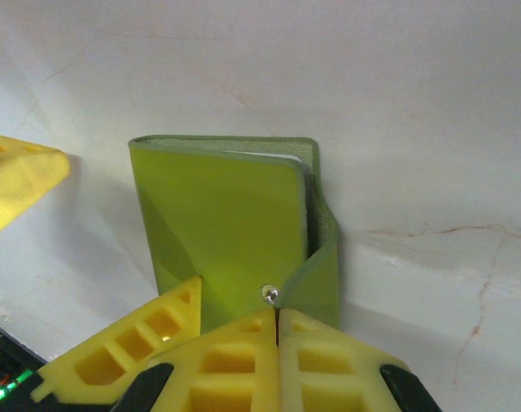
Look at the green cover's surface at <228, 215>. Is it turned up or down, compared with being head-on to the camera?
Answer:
down
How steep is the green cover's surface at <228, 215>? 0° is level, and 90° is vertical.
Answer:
0 deg
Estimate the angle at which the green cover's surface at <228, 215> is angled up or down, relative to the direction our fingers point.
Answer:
up by 4 deg
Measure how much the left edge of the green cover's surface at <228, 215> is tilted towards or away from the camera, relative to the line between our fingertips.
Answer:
away from the camera by 28 deg
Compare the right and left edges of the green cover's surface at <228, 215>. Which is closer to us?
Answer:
the right edge
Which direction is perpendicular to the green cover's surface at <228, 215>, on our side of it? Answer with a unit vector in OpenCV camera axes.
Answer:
x=-0.50, y=0.34, z=-0.79
